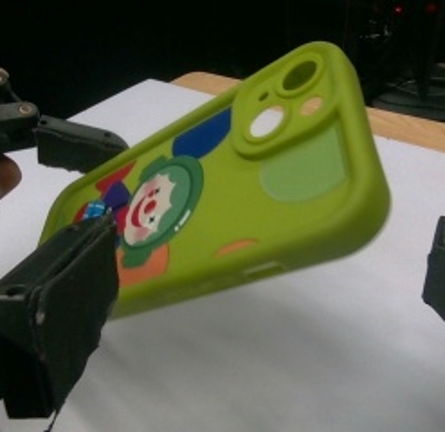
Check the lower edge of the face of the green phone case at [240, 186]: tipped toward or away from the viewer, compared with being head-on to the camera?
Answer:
Toward.
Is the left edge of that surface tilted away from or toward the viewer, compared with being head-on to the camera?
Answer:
Away.
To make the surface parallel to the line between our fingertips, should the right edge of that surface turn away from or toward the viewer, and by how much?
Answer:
Turn it away from the viewer by 37°.
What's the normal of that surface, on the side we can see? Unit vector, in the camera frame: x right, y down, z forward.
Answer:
(-0.60, -0.47, -0.64)
